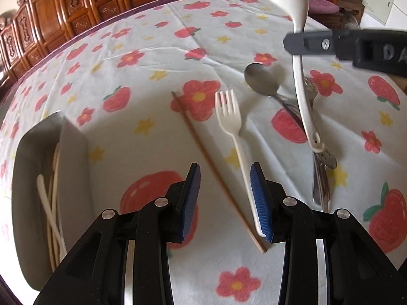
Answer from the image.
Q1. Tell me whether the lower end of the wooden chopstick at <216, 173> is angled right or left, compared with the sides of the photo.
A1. Right.

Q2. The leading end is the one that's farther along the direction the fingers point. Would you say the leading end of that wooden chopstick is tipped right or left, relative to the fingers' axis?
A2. Left.

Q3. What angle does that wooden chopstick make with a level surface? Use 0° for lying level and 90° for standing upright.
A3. 0°.

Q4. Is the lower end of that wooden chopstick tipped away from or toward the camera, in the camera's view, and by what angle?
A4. Toward by 25°.

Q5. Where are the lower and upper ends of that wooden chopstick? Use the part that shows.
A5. <265, 252> and <172, 91>

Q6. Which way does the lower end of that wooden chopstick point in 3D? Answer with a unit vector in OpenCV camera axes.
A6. (0.43, 0.78, -0.45)

